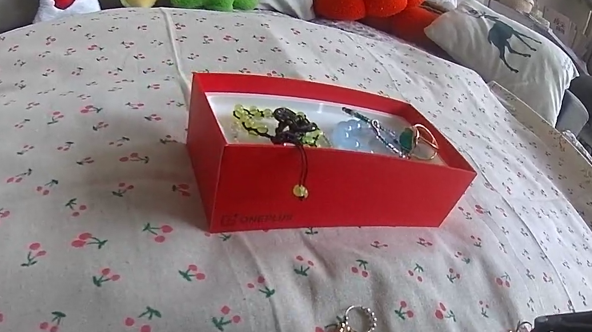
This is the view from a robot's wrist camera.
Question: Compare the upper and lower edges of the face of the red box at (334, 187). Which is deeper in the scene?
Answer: Lower

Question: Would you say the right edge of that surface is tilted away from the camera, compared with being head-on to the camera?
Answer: Yes

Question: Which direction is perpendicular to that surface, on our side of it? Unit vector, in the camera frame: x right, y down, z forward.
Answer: (0.34, 0.58, -0.74)

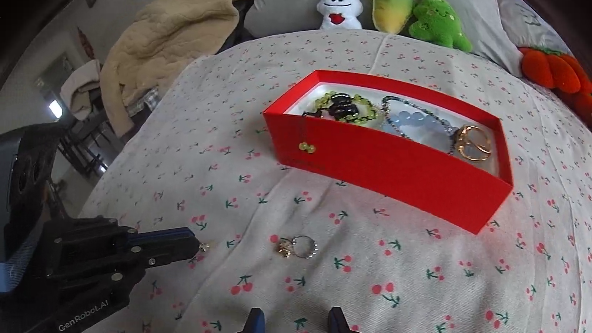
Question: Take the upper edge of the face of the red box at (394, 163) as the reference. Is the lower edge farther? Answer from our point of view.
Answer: Yes

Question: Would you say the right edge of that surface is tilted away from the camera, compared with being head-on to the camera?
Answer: No

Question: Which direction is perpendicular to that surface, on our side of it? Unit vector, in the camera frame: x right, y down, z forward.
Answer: (-0.50, 0.64, -0.58)

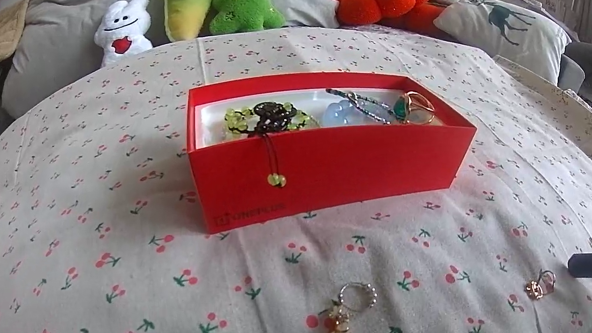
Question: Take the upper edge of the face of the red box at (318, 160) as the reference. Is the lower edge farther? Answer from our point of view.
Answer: Yes

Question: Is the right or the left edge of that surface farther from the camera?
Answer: Right

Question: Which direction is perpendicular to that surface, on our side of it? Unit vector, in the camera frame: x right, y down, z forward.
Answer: (0.29, 0.54, -0.79)

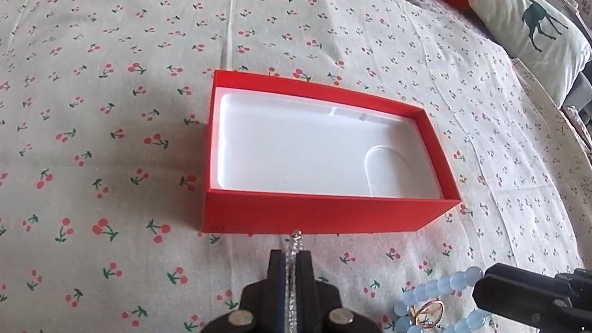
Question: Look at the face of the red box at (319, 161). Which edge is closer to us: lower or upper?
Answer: Lower

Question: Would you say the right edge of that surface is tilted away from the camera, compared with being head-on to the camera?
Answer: Yes

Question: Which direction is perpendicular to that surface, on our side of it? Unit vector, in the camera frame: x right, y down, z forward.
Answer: (0.32, -0.50, -0.80)

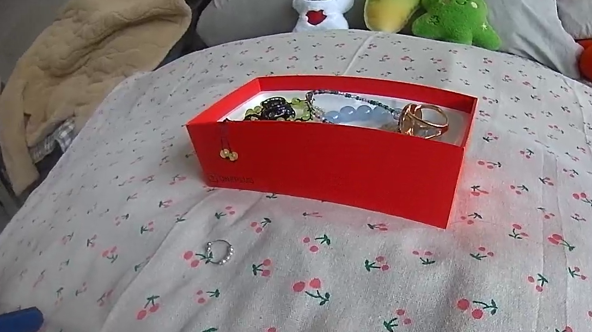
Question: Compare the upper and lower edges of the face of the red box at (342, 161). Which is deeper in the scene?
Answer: Lower

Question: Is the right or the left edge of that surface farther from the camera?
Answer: Left

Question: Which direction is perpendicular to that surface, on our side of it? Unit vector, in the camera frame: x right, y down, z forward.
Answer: (-0.45, 0.49, -0.74)

